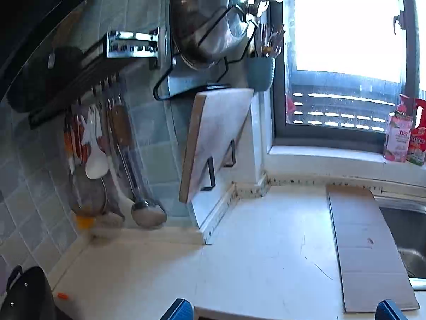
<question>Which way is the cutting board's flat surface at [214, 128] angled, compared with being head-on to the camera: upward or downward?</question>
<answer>down</answer>
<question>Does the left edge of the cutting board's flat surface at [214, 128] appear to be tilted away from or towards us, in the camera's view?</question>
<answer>towards</answer>
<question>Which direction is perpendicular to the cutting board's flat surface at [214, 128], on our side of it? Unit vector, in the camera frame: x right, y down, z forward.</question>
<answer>(0.90, 0.31, -0.31)</answer>
